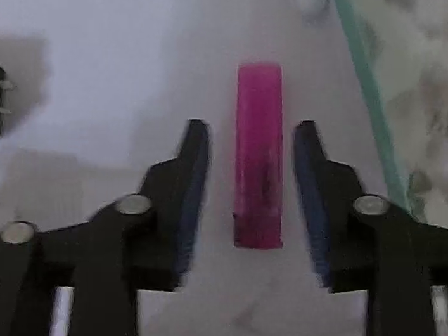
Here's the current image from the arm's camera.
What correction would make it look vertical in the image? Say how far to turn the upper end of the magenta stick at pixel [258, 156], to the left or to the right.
turn it to the left by 1°
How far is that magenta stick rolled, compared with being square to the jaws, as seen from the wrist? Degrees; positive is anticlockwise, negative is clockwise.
-2
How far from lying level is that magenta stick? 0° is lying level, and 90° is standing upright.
1°
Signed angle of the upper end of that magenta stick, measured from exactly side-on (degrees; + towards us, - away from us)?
-3
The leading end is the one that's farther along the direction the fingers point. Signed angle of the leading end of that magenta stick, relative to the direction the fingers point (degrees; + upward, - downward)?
54
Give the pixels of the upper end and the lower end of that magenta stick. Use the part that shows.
[260, 63] and [256, 249]
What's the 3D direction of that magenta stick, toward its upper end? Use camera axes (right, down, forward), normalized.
x=0.04, y=-1.00, z=0.01
